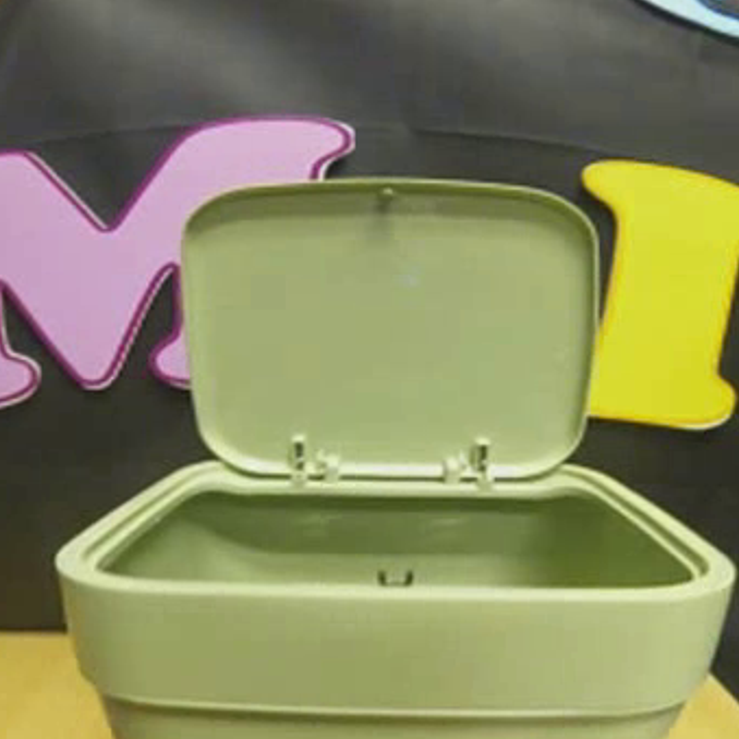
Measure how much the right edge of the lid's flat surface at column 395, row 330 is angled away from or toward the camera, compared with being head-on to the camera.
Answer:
3° away
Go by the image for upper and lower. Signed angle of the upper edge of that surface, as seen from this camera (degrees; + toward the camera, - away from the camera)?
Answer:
4
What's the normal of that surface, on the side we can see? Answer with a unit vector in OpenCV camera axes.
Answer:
(0.02, 0.13, -0.99)
